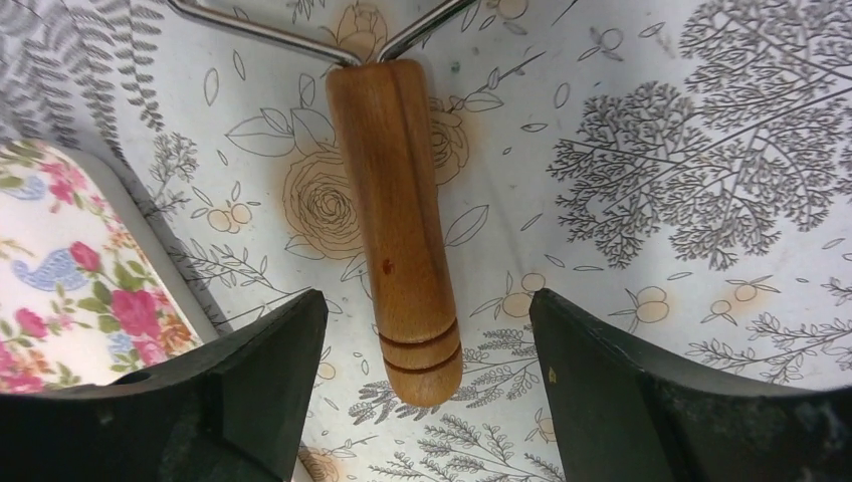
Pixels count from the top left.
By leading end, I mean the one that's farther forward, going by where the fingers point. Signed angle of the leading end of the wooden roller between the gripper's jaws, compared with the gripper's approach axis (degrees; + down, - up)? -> -59
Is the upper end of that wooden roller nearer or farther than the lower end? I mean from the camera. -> nearer
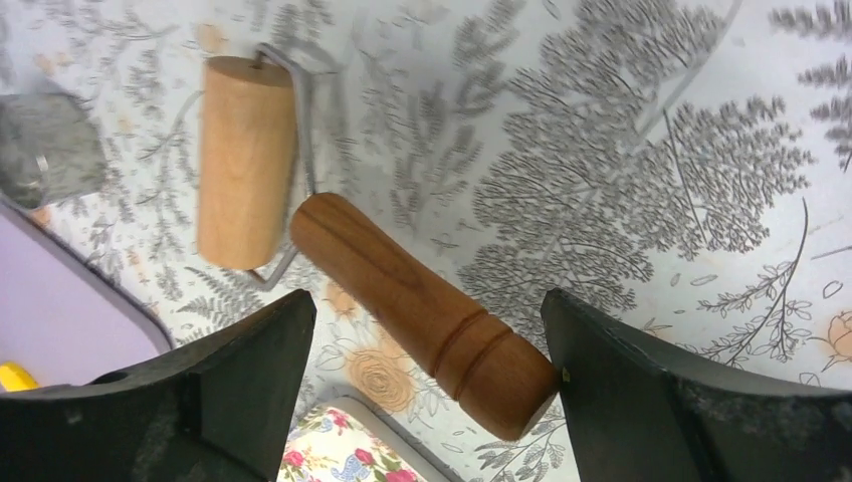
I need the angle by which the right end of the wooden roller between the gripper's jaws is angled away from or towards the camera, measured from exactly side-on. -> towards the camera by 26 degrees
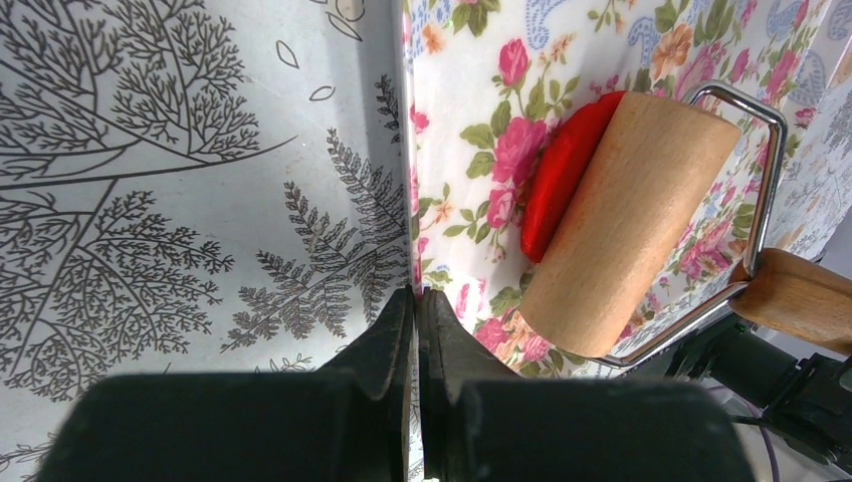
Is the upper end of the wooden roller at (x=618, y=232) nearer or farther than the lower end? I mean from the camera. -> nearer
